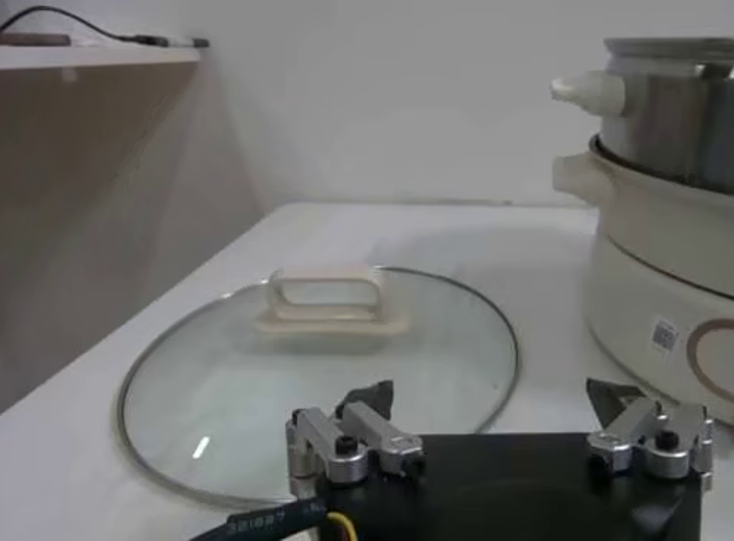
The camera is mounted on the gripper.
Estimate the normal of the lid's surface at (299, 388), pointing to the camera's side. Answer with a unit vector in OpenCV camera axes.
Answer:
x=-0.08, y=-0.89, z=-0.44
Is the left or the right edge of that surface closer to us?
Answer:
right
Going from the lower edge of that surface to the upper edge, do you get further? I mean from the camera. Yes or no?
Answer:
yes
